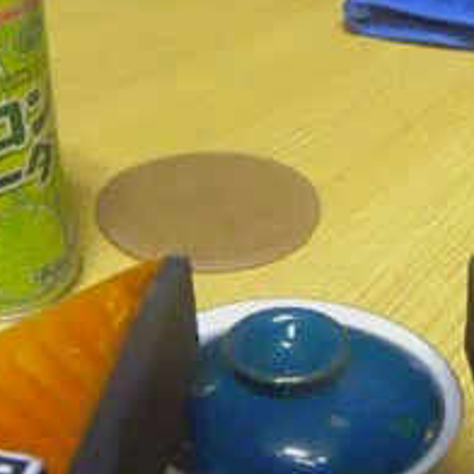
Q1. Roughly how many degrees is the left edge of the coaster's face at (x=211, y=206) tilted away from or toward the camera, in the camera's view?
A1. 2 degrees away.

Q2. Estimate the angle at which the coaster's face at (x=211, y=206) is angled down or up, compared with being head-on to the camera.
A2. 56 degrees up.

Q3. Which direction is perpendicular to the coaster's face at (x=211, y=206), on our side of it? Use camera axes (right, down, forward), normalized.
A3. (-0.01, -0.80, -0.60)

